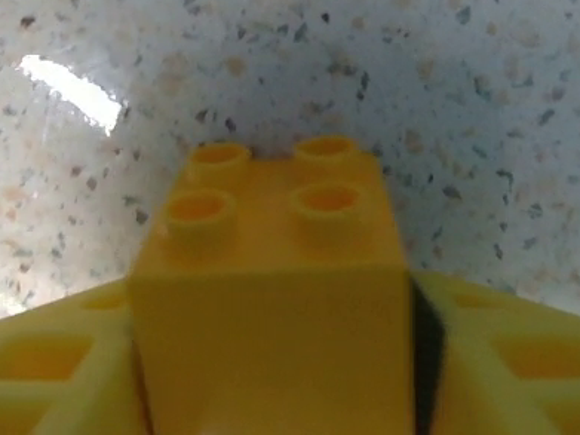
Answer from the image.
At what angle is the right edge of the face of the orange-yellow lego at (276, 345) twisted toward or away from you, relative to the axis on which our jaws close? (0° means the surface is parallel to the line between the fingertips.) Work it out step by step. Normal (right, down, forward): (0.01, 0.51, -0.86)
Line between the fingertips: (1.00, -0.01, 0.01)
Result: 0°
